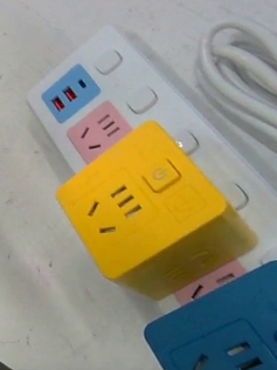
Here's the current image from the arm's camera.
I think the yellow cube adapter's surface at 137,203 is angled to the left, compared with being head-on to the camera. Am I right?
yes
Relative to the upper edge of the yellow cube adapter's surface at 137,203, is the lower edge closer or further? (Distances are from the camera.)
closer
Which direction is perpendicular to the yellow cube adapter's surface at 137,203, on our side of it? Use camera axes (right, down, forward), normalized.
x=-0.35, y=-0.35, z=-0.87
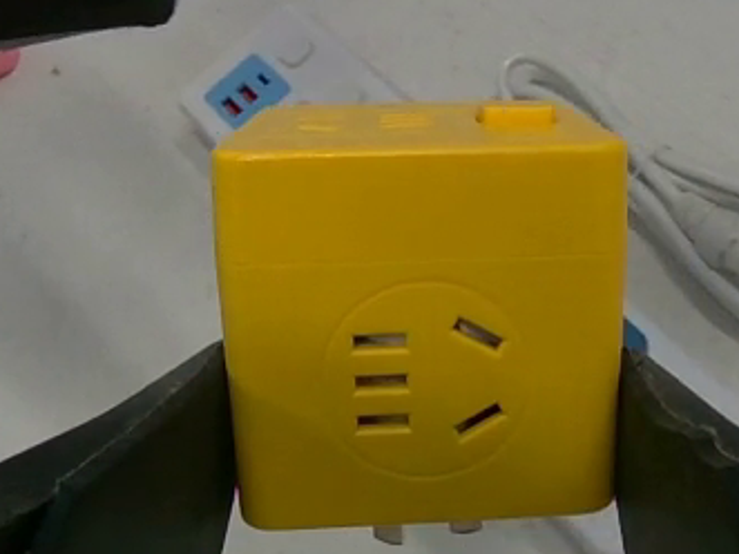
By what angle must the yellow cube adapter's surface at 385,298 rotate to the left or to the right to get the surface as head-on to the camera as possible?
0°
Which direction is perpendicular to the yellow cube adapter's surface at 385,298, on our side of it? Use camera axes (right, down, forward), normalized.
x=-0.02, y=0.28, z=-0.96
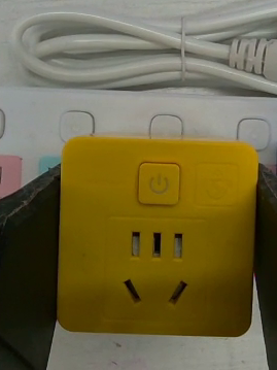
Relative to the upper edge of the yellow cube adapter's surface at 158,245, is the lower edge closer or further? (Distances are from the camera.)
further
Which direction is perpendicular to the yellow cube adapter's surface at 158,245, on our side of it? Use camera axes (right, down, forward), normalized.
x=-0.07, y=0.14, z=-0.99
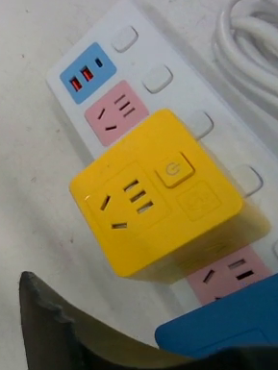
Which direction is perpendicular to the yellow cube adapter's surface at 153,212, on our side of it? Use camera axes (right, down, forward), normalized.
x=-0.38, y=-0.24, z=-0.89
